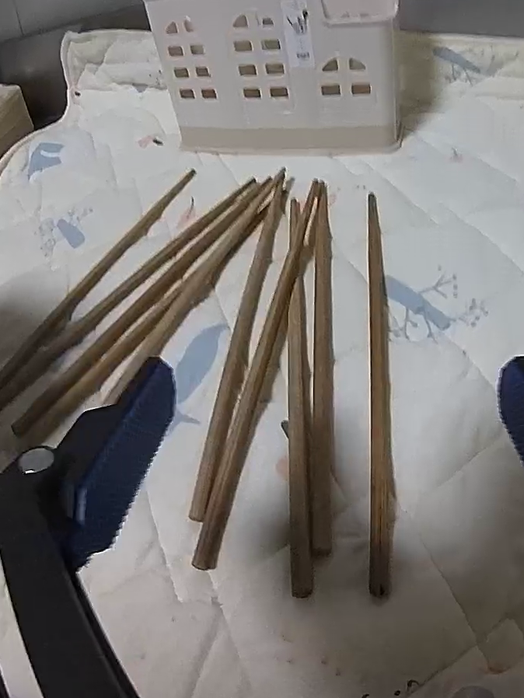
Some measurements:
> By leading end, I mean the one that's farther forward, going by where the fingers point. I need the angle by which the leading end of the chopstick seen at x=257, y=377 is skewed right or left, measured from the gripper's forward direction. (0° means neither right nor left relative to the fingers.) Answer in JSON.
{"direction": "right", "degrees": 10}
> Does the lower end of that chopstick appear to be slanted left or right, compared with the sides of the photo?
Left
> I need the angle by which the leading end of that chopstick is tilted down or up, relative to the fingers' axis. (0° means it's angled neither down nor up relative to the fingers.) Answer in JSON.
{"direction": "up", "degrees": 27}
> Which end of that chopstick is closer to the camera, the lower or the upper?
The lower end
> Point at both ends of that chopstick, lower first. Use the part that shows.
x=202, y=569 and x=316, y=183
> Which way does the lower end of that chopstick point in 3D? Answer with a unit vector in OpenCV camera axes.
(-0.25, 0.81, -0.53)
